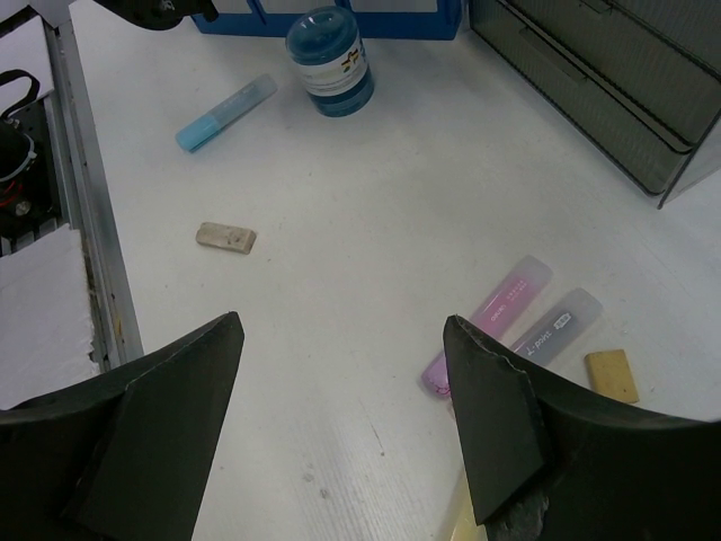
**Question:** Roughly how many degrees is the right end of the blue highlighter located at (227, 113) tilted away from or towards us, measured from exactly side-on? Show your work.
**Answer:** Ends: right (273, 80); left (180, 146)
Axis, left to right (right, down, forward): x=0.79, y=-0.60, z=0.10
Result: away by 4 degrees

